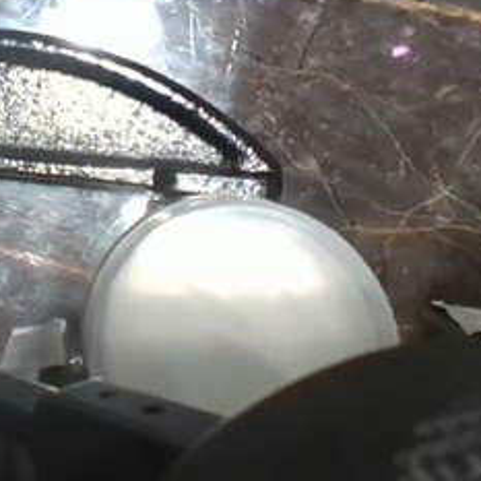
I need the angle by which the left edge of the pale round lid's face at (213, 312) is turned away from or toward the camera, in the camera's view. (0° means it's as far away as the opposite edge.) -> toward by 8°
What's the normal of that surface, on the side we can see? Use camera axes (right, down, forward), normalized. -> [0.17, 0.00, -0.99]
